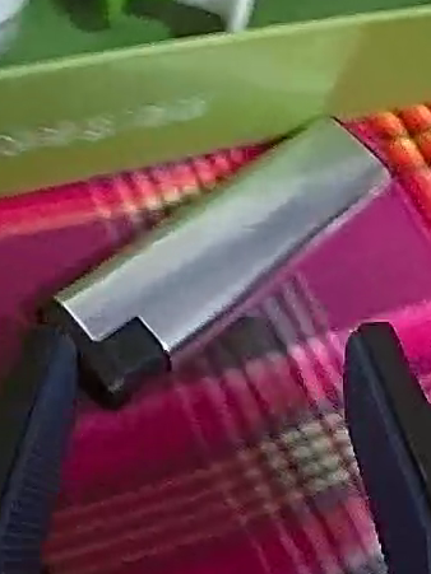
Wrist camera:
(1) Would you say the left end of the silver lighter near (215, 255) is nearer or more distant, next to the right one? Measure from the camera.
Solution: nearer
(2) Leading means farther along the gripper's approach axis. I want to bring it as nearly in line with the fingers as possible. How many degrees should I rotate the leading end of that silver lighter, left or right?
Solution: turn it left by 47 degrees
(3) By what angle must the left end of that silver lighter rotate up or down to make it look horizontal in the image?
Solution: turn it up by 38 degrees
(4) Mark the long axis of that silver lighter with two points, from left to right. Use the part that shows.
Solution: (65, 368) and (362, 138)
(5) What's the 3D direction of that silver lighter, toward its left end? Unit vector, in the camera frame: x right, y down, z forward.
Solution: (-0.69, 0.56, -0.47)
